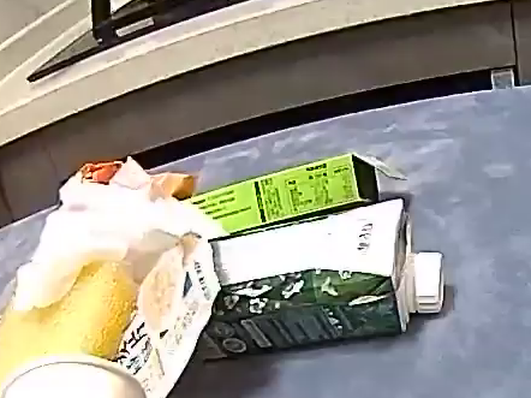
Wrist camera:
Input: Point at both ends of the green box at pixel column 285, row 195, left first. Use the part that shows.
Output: column 193, row 218 and column 378, row 176
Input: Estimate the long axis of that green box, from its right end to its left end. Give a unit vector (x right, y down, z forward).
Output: x=-0.90, y=0.18, z=0.40
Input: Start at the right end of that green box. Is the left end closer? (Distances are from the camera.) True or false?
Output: false
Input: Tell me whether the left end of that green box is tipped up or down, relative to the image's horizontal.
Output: down
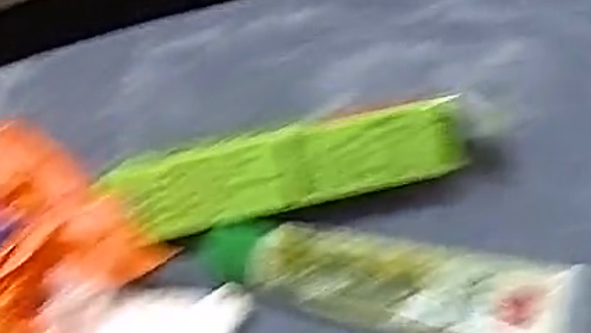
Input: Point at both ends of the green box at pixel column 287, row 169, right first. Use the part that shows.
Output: column 475, row 127 and column 103, row 219
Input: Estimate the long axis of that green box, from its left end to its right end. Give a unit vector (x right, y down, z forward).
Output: x=0.95, y=-0.20, z=-0.23
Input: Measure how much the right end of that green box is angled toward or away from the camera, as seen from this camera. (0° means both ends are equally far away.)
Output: toward the camera by 15 deg
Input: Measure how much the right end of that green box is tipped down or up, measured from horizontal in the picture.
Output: up by 14 deg
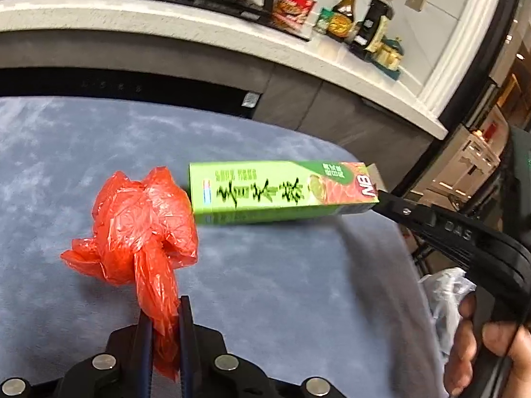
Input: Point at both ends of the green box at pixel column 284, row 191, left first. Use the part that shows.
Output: column 190, row 196 and column 377, row 188
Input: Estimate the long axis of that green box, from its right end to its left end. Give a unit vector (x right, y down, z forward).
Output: x=-0.98, y=0.06, z=-0.21
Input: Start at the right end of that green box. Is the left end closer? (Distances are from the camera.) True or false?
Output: true
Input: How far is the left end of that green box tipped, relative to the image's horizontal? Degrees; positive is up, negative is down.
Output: -3
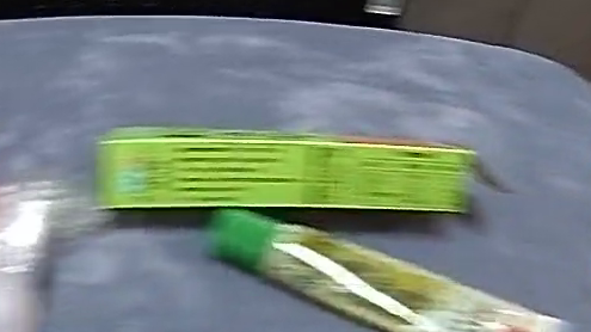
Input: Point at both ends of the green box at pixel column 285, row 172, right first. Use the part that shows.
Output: column 473, row 184 and column 97, row 169
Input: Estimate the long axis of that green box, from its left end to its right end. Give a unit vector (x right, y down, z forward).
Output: x=0.99, y=0.05, z=0.10
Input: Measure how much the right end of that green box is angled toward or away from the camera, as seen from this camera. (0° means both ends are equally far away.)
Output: away from the camera by 5 deg
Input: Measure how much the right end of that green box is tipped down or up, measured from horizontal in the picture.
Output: down by 2 deg
